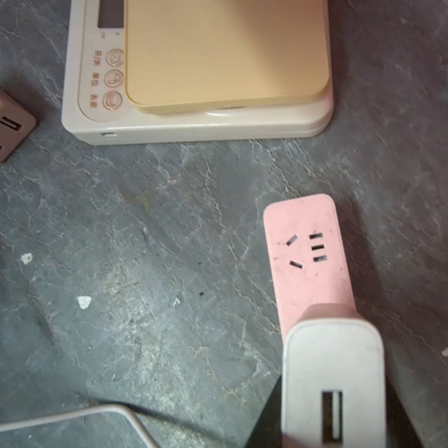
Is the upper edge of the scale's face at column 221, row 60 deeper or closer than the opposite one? deeper
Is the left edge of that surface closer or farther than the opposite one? farther
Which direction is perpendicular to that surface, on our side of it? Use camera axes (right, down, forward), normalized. (-0.31, -0.19, -0.93)
